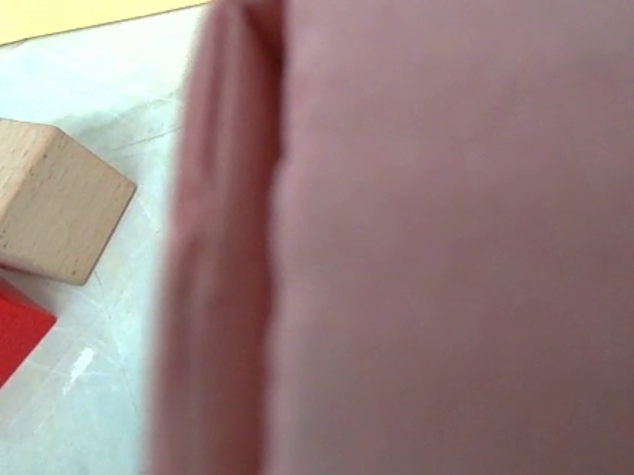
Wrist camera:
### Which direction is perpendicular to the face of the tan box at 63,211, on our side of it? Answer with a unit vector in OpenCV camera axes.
[0.87, 0.18, -0.46]

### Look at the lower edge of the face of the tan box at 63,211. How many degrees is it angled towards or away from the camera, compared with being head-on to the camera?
away by 13°

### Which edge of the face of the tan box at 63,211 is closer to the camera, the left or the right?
left

